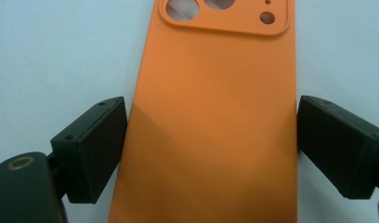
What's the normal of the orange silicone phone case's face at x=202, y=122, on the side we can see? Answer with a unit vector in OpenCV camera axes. [-0.01, -0.25, -0.97]
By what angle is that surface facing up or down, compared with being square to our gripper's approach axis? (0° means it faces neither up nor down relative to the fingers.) up by 33 degrees
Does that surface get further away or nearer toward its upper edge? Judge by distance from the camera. further away
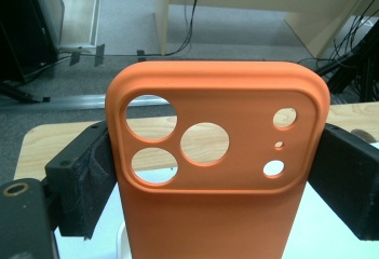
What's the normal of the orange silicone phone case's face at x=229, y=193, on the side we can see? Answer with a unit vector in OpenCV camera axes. [0.01, 0.41, -0.91]
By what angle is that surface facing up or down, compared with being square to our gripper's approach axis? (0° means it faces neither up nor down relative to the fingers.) down by 7 degrees
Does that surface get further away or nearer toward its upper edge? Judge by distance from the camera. nearer
